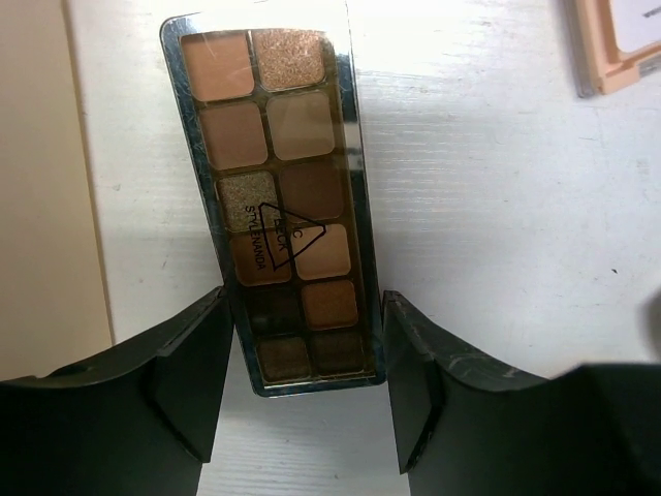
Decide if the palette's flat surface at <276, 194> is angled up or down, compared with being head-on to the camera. Down
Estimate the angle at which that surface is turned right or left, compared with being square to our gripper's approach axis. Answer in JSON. {"direction": "right", "degrees": 2}
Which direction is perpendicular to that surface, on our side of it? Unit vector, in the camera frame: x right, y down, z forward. x=0.03, y=0.35, z=-0.94
